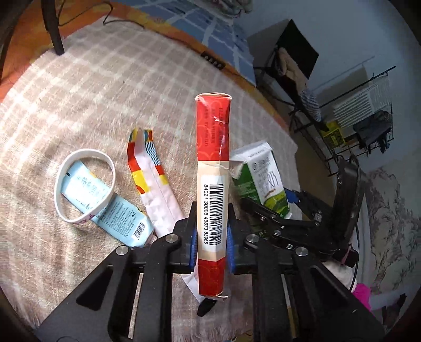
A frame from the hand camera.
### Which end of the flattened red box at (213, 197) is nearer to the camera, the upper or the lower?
the upper end

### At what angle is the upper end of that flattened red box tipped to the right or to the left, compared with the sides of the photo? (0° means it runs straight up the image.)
1° to the right

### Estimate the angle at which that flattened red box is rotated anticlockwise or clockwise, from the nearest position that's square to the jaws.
0°

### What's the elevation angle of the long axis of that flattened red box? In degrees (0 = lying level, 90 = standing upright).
22°

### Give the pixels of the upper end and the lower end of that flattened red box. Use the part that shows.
(213, 92) and (211, 299)

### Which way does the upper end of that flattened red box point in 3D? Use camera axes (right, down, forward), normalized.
(0.01, -0.99, -0.11)

